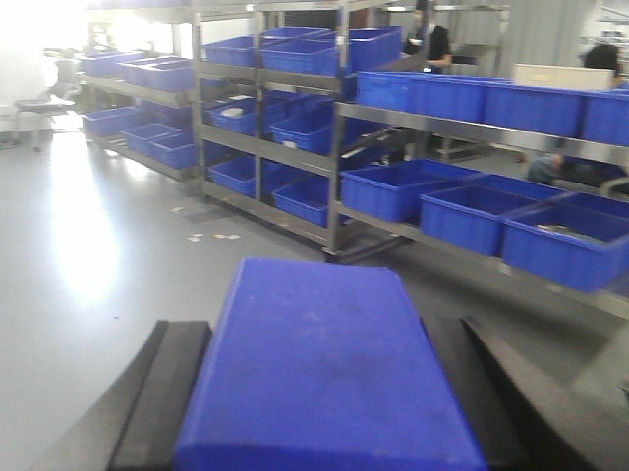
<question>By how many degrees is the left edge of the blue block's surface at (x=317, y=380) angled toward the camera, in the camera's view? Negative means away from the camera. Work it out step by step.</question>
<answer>Normal (right, down, forward): x=0.04, y=-0.91, z=-0.42
Result: 3</answer>
